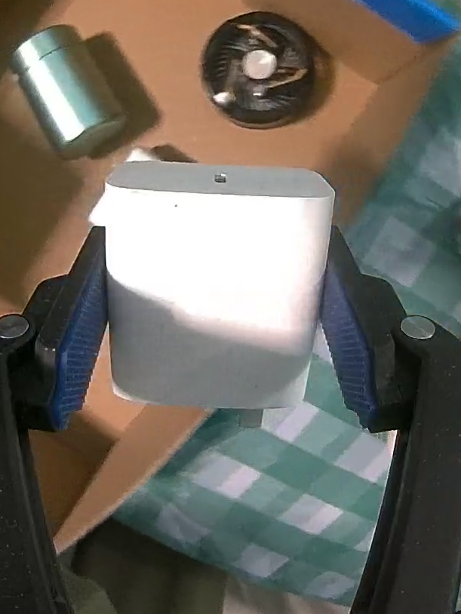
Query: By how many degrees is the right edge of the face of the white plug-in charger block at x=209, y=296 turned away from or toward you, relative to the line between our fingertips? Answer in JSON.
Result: {"direction": "toward", "degrees": 5}
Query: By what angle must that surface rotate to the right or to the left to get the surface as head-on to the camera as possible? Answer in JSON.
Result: {"turn": "right", "degrees": 6}
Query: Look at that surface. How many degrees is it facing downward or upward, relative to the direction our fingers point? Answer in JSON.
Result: {"direction": "up", "degrees": 10}
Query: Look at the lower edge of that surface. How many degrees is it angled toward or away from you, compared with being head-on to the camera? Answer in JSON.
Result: {"direction": "away", "degrees": 27}
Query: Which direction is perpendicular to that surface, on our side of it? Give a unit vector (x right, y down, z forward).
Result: (-0.05, 0.47, -0.88)
